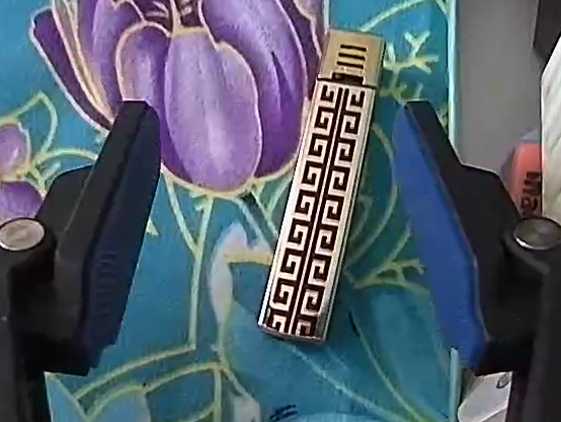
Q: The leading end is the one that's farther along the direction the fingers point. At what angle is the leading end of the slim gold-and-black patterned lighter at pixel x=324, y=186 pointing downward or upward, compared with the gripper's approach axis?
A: 40° up
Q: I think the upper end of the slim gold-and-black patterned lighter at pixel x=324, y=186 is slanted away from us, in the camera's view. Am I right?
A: yes
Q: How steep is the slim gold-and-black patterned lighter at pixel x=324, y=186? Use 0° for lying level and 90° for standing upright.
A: 3°
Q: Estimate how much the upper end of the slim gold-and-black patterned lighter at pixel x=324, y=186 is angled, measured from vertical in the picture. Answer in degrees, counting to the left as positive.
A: -13
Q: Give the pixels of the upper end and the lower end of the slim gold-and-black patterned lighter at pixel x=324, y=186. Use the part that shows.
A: x=356, y=32 and x=288, y=338
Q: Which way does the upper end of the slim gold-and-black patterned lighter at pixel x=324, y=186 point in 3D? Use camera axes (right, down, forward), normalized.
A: (0.23, -0.95, 0.20)
